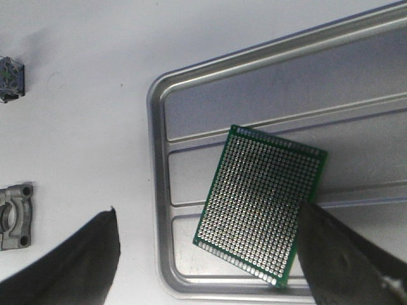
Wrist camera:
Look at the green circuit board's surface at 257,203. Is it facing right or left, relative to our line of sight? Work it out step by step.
Normal (right, down, forward): (-0.43, -0.12, -0.90)
Result: Left

